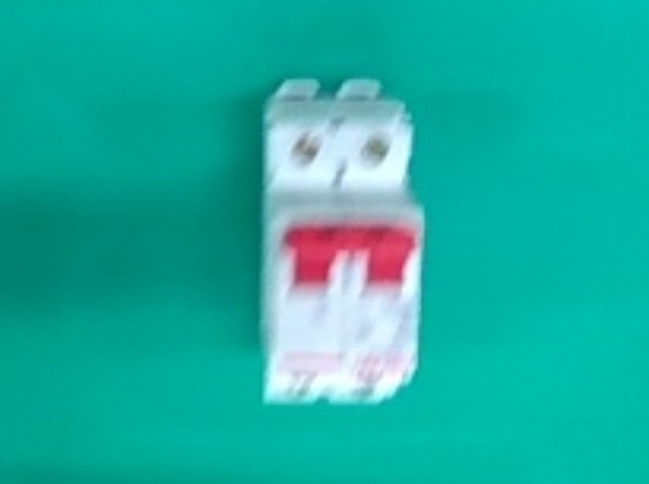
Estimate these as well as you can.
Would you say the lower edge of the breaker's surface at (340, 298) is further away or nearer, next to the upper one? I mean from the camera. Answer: further away
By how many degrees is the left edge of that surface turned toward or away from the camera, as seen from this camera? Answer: 6 degrees toward the camera
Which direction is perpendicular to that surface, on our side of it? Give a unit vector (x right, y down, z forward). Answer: x=0.08, y=0.42, z=-0.91
